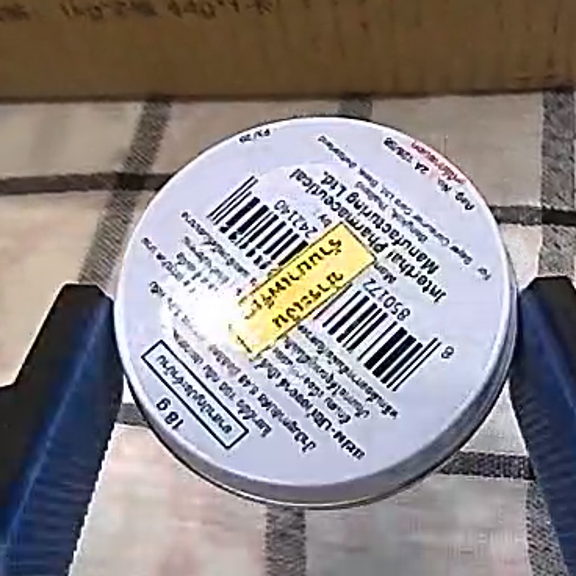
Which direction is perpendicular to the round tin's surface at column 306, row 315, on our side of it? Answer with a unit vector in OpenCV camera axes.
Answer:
(-0.14, -0.36, -0.92)
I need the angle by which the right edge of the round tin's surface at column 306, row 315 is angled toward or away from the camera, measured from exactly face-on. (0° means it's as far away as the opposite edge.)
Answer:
Toward by 8 deg.
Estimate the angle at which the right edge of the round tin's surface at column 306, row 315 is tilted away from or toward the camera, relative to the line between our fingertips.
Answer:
Toward by 7 deg.
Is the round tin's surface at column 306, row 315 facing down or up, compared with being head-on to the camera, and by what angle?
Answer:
Up by 20 deg.
